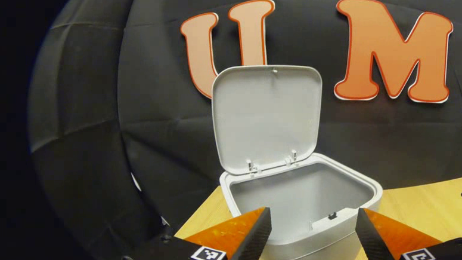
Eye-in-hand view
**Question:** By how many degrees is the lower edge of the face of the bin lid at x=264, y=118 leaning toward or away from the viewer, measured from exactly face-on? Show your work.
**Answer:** Normal (right, down, forward): (0.21, 0.32, -0.92)
Result: 17 degrees away from the viewer

